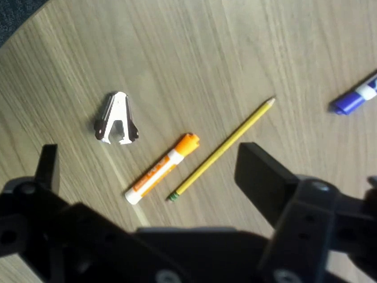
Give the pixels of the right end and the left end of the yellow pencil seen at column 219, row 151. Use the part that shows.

column 274, row 98 and column 169, row 200

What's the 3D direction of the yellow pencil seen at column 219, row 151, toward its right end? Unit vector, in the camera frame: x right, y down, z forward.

x=0.66, y=-0.71, z=-0.25

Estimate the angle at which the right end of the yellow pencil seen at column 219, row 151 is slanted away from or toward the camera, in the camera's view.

Toward by 13°

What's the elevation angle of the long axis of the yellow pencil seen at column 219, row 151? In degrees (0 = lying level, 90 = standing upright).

0°

